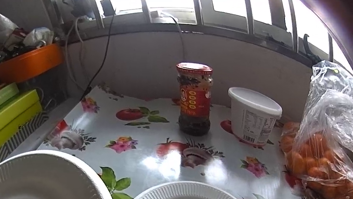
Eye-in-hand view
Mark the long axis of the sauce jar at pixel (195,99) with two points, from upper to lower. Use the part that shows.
(193,63) and (195,136)

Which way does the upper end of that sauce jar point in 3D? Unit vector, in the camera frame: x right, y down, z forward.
x=-0.02, y=-0.94, z=-0.33

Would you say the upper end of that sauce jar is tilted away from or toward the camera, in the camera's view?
toward the camera

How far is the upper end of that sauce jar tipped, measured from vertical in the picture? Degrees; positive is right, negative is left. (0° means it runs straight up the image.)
-1

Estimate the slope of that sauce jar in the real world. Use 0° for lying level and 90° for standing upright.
88°

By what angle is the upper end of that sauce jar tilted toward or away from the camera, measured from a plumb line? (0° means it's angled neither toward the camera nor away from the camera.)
away from the camera by 1°

